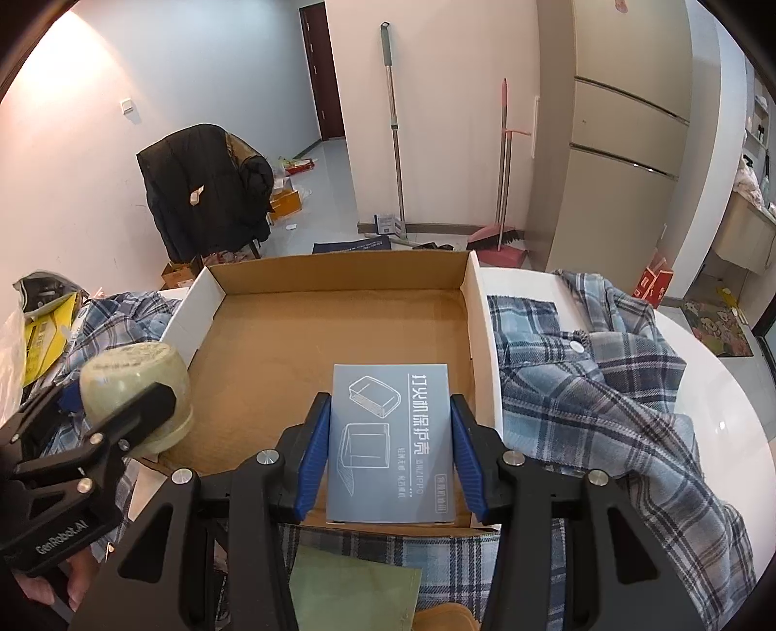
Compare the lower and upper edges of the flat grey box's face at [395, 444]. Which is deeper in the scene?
the upper edge
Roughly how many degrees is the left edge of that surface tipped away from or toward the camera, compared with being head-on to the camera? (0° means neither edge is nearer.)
3 degrees away from the camera
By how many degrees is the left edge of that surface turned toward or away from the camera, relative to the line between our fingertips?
4 degrees away from the camera
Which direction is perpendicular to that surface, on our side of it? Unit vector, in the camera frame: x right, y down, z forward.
[-0.07, -0.57, -0.82]
